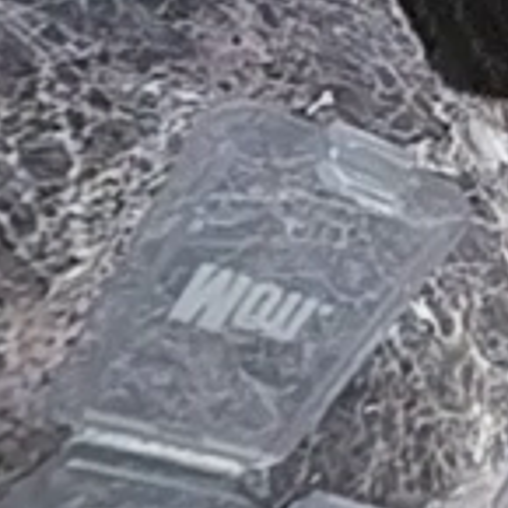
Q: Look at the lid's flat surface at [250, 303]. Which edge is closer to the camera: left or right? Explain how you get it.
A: Normal (right, down, forward): (0.24, 0.60, -0.76)
Result: Left
